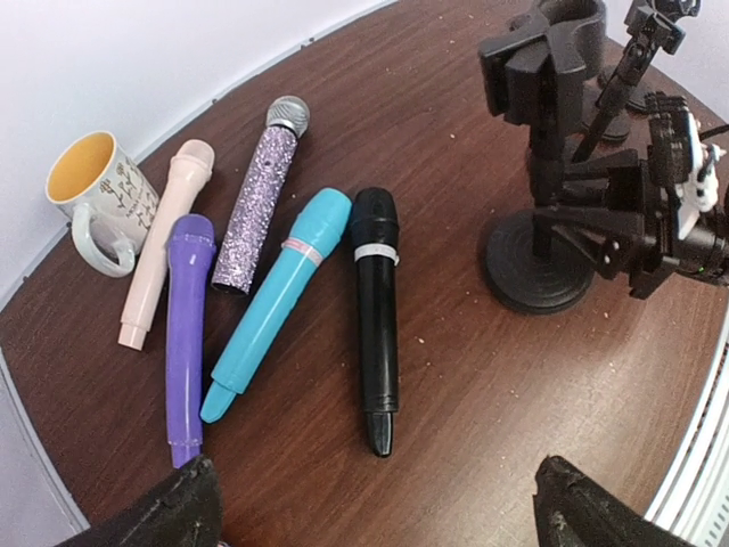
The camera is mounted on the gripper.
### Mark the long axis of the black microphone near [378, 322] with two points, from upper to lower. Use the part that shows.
[372, 188] and [383, 456]

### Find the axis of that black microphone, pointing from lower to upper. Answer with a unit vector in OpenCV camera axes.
(-0.03, -0.94, 0.35)

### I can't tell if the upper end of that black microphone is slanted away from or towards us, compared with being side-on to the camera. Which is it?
away from us

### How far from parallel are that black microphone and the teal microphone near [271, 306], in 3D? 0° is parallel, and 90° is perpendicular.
29 degrees

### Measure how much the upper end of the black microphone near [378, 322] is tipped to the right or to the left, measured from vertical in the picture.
to the left by 2 degrees

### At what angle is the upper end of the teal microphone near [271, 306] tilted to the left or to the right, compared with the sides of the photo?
to the right by 30 degrees

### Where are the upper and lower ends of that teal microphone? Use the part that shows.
[341, 193] and [207, 422]

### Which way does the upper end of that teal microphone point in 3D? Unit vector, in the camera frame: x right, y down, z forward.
(0.46, -0.84, 0.30)

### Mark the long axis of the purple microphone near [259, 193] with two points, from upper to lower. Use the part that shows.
[297, 97] and [227, 291]

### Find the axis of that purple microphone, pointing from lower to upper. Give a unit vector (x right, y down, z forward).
(0.18, -0.91, 0.37)

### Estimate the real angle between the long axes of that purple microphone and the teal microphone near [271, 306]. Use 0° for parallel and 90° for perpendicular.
18 degrees

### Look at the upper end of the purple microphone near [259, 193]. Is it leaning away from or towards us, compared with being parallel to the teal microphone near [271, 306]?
away from us

